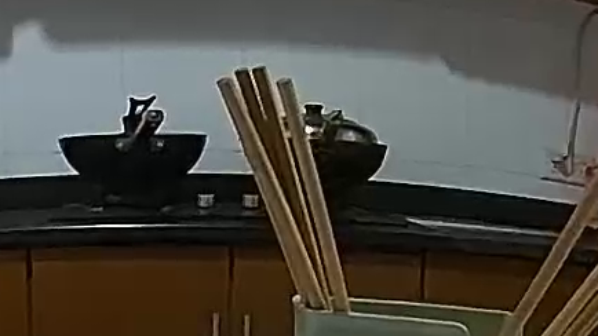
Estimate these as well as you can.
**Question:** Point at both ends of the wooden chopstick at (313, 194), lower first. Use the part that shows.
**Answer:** (342, 312) and (282, 78)

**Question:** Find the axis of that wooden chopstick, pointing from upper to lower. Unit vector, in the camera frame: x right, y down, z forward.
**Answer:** (0.23, 0.94, 0.26)

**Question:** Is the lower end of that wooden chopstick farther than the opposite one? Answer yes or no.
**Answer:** Yes.

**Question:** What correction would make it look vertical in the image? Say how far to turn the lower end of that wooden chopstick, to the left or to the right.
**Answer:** Turn it to the left by 14°.

